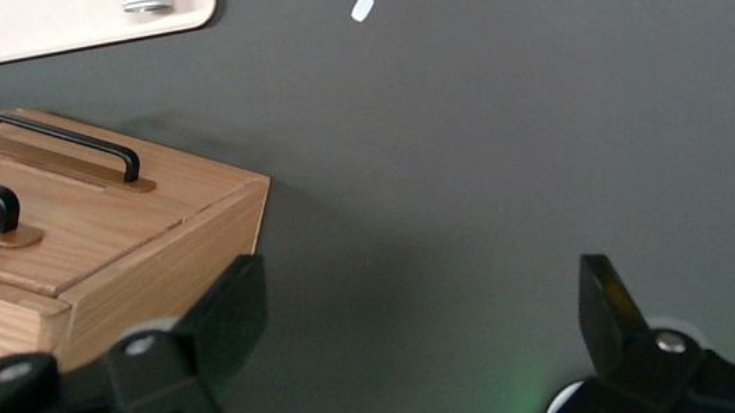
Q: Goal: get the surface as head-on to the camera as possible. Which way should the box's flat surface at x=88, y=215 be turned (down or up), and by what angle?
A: turn it 65 degrees down
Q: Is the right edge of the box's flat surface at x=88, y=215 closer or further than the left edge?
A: further
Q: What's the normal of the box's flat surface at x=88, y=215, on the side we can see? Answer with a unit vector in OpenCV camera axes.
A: (0.25, -0.91, -0.33)
